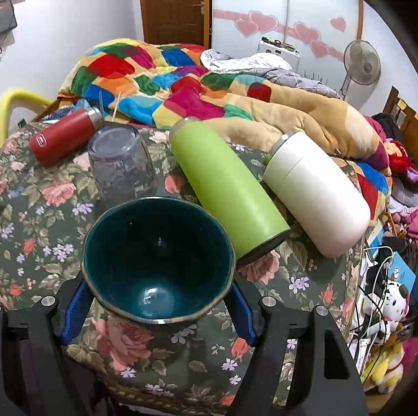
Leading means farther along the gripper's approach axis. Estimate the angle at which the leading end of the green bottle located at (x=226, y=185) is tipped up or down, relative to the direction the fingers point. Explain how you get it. Ends: upper (x=178, y=122); lower (x=267, y=252)
Axis, lower to upper (right, down, forward): (-0.44, -0.78, 0.44)
Fingers: (-0.26, -0.24, 0.94)
Result: Up by 41 degrees.
